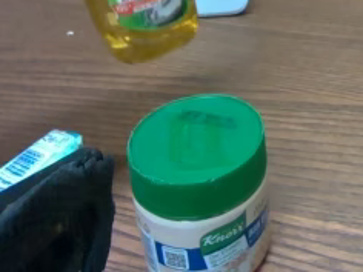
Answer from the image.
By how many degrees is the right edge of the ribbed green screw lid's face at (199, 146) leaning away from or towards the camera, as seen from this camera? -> 10° towards.
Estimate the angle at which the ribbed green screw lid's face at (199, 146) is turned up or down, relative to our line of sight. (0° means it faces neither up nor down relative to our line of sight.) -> 48° up.
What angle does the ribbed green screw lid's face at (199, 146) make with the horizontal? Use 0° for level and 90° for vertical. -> 0°.
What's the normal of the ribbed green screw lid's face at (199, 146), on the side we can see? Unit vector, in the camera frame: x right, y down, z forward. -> x=-0.14, y=-0.76, z=-0.64
